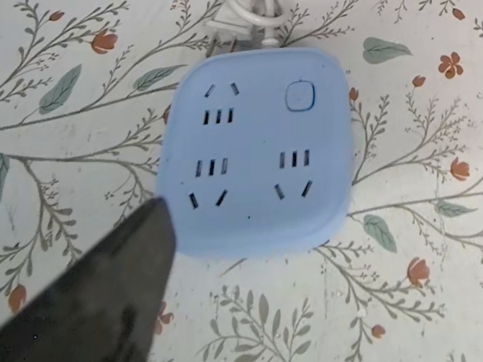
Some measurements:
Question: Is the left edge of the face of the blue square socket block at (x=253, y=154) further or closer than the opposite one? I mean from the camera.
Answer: further

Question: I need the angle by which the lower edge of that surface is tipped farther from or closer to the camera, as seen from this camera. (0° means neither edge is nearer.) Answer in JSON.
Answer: {"direction": "closer", "degrees": 17}

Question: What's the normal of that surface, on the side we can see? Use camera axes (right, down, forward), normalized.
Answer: [-0.26, -0.24, -0.94]

